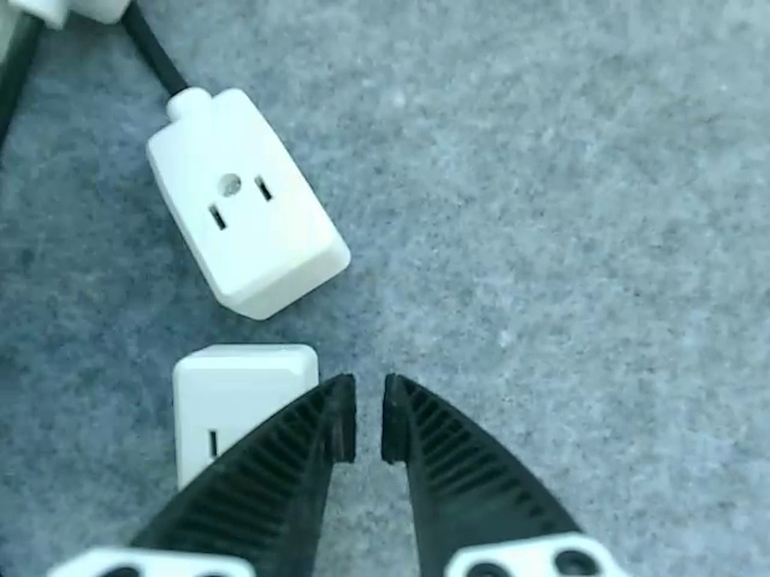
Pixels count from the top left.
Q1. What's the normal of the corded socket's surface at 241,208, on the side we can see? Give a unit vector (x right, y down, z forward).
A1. [-0.10, -0.16, -0.98]

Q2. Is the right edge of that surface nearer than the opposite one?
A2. Yes.

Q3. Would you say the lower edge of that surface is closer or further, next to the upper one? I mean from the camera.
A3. Closer.

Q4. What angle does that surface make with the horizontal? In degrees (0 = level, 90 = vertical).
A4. 7 deg.

